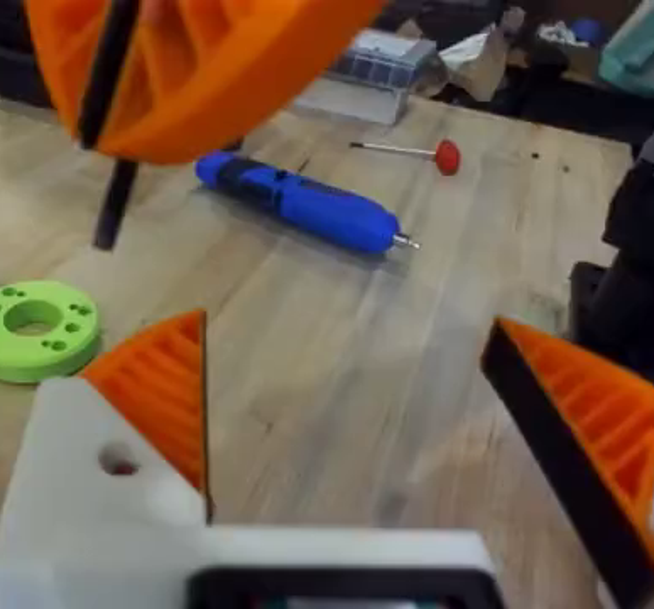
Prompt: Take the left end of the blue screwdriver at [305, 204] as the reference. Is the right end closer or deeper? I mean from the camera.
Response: Closer.

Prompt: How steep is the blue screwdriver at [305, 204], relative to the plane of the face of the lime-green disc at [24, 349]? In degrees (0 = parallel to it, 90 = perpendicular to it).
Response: 0 degrees.

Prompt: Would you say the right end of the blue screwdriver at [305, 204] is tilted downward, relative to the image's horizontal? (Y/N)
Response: Y

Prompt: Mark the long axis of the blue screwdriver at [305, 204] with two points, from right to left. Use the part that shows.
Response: [417, 250] and [197, 160]

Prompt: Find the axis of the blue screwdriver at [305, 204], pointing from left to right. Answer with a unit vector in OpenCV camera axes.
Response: (0.86, 0.43, -0.30)

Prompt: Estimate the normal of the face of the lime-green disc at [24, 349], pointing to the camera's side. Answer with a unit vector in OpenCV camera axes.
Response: (0.19, -0.79, -0.59)

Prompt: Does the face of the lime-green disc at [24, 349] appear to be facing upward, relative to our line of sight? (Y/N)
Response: Y

